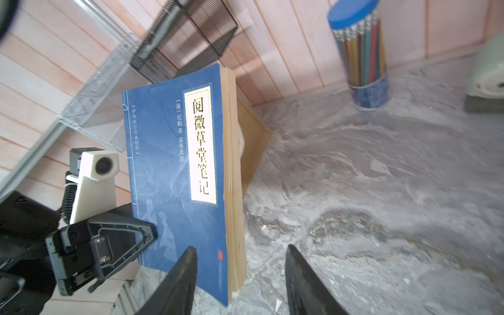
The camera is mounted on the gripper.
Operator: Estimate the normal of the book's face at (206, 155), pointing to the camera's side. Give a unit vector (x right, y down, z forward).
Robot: (-0.40, 0.03, -0.92)
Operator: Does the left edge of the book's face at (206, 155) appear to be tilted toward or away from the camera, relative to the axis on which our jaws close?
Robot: away from the camera
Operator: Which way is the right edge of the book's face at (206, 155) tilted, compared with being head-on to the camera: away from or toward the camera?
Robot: toward the camera
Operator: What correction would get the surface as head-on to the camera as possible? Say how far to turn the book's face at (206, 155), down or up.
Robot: turn it up by 1 degree
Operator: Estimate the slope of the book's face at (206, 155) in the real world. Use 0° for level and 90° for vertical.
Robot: 37 degrees
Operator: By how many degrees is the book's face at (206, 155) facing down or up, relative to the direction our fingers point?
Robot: up by 25 degrees
